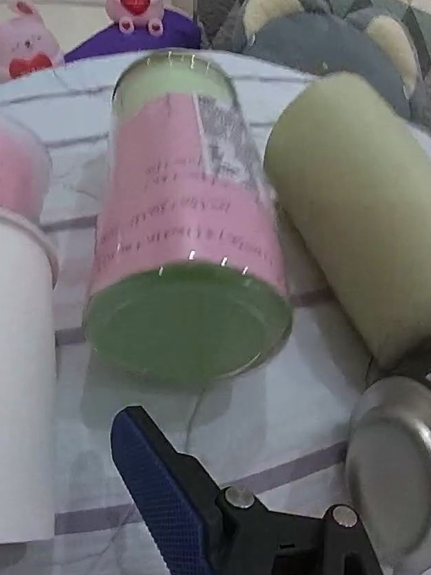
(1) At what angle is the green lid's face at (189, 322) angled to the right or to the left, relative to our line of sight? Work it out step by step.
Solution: Normal (right, down, forward): (0.08, 0.74, -0.67)
Result: 2 deg right.
